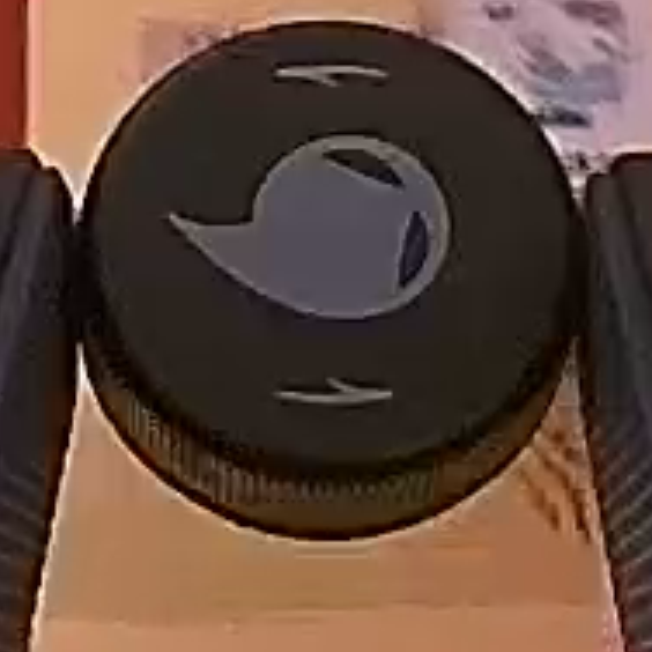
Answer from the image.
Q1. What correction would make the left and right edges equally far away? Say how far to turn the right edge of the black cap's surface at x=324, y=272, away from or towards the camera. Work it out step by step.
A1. Normal (right, down, forward): (-0.01, -0.34, -0.94)
Result: 0°

